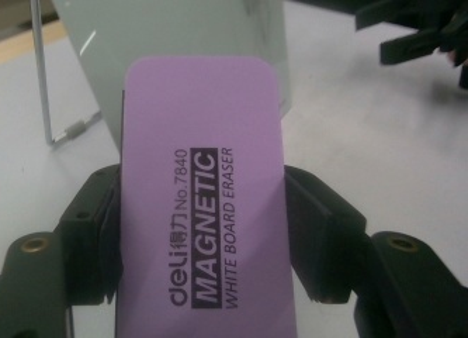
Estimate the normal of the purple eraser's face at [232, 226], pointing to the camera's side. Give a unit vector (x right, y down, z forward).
(0.23, -0.18, -0.96)
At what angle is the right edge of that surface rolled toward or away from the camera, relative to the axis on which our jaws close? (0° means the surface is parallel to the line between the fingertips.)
2° away
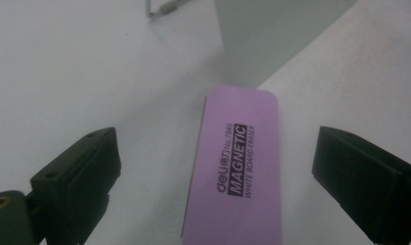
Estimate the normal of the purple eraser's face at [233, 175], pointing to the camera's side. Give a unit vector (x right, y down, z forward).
(0.05, -0.49, -0.87)
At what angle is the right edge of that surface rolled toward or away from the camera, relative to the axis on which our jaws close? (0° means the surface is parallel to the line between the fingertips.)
0°
